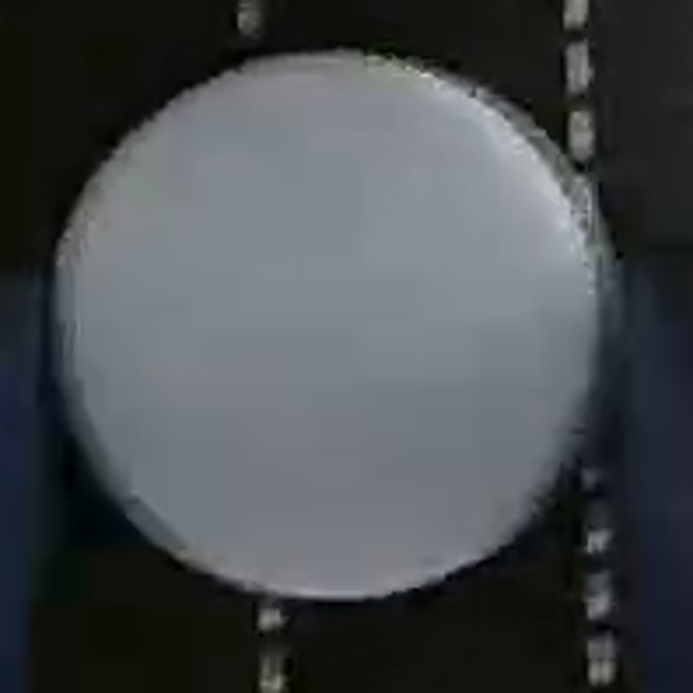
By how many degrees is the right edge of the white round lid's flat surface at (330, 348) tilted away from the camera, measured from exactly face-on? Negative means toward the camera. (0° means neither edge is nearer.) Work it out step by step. Normal (right, down, forward): (-0.04, 0.07, -1.00)
Result: -3
